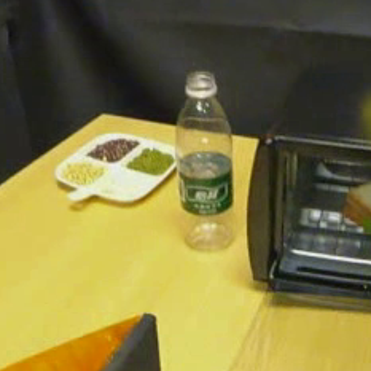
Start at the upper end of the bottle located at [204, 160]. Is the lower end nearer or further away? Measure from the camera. Further away.
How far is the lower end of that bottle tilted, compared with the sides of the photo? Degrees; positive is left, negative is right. -3
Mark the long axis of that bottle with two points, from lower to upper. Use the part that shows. [211, 249] and [200, 72]
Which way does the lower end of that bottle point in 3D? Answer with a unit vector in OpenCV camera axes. (0.06, 0.92, 0.40)
